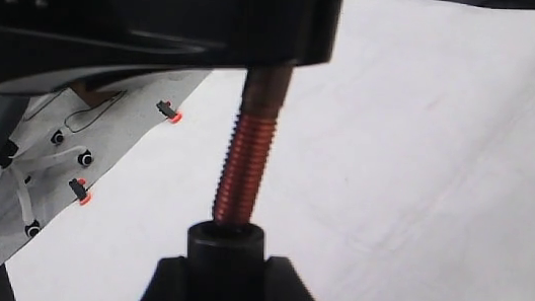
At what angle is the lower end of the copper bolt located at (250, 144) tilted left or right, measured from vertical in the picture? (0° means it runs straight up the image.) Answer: Left by 15 degrees
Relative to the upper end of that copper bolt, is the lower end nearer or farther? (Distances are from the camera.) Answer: Farther
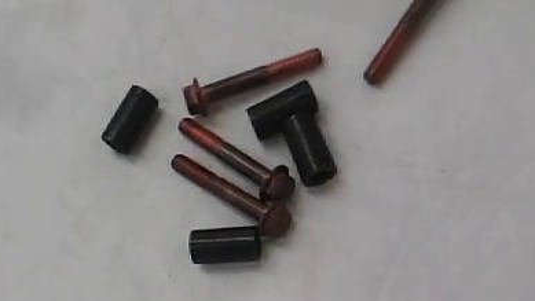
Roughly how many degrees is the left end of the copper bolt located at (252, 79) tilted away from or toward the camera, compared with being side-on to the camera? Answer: Toward by 1 degree
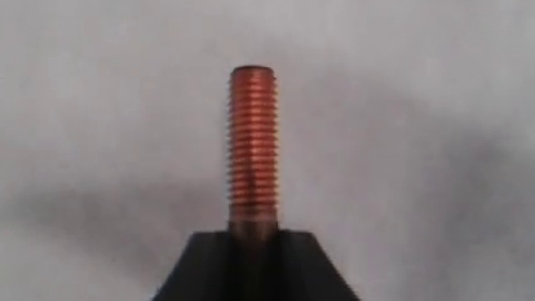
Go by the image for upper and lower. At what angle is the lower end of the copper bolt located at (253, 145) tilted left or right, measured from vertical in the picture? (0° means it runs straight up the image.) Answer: Left by 2 degrees
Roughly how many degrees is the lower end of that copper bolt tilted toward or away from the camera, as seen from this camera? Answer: Toward by 7 degrees
